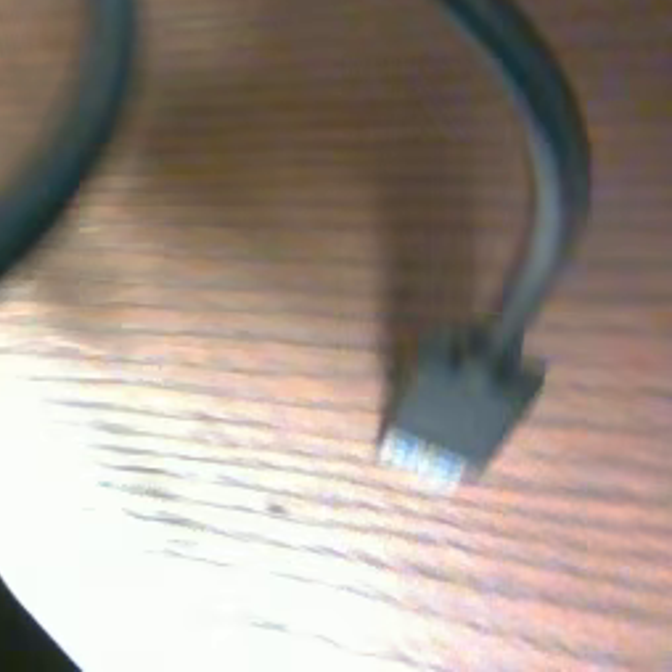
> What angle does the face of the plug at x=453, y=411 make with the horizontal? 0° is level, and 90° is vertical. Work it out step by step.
Normal (right, down, forward): x=0.06, y=0.13, z=-0.99
Up: x=0.11, y=0.10, z=-0.99
Result: 4°
